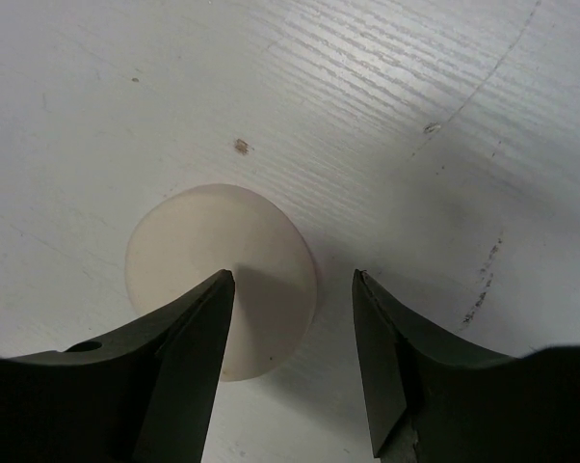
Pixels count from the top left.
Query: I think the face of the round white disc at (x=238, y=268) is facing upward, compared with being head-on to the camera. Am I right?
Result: no
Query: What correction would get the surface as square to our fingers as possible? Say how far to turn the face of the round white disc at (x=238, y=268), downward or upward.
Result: turn it down by 36°
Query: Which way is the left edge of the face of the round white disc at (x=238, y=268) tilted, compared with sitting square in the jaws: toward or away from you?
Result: away
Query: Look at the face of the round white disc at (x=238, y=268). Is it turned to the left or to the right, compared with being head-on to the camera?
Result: left
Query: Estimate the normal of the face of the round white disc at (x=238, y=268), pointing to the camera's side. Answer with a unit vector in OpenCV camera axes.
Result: x=-0.35, y=0.22, z=-0.91
